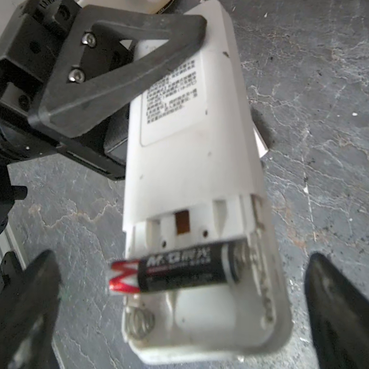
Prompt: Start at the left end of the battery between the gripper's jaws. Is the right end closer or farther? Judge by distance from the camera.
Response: closer

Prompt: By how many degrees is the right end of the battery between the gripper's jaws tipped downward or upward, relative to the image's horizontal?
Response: upward by 10 degrees

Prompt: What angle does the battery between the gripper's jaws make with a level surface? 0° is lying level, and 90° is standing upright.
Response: 16 degrees

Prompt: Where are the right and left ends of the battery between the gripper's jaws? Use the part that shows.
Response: [250, 257] and [108, 282]

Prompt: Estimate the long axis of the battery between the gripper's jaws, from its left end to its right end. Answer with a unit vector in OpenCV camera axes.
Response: (0.91, -0.21, -0.36)

